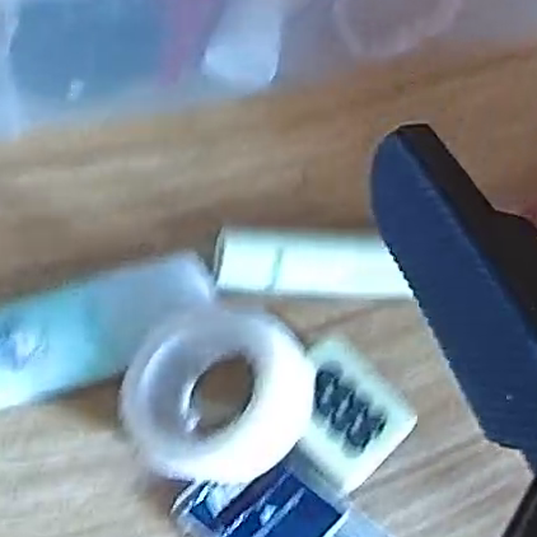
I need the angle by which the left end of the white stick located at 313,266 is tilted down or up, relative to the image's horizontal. 3° up
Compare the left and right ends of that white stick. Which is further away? right
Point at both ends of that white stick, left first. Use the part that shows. 213,259 and 413,270
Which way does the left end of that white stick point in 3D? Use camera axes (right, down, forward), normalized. (-0.96, -0.10, -0.27)
